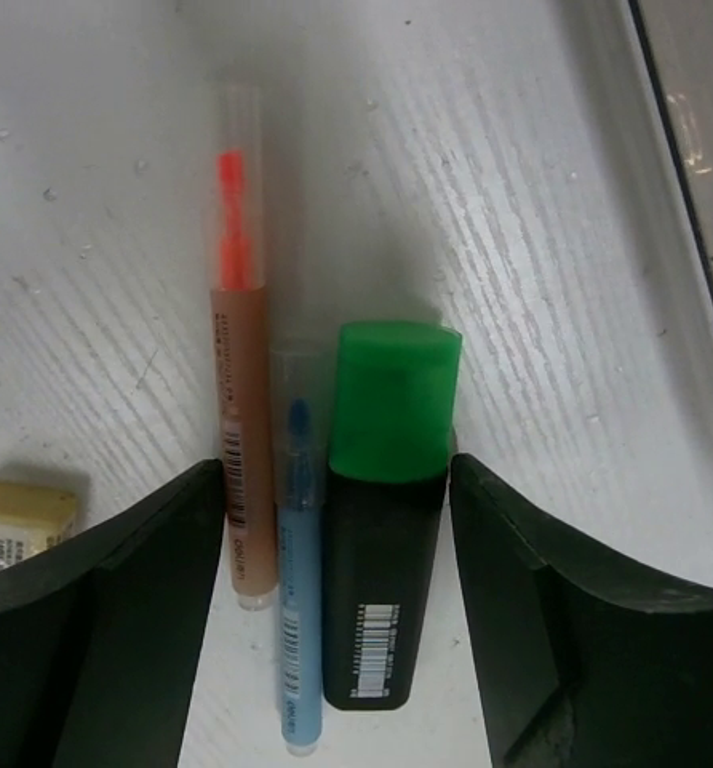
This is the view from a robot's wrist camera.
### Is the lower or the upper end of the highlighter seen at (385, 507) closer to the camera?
The upper end

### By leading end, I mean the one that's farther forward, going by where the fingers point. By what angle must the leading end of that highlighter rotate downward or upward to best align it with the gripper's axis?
Turn it downward by 60 degrees

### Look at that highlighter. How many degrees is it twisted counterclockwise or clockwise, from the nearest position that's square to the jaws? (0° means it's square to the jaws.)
Clockwise by 5 degrees

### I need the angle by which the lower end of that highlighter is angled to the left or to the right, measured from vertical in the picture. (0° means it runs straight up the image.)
To the left by 6 degrees

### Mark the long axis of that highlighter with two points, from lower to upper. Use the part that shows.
(365, 712) and (403, 322)

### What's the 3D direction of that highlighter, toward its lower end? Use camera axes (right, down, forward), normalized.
x=-0.07, y=0.94, z=0.34

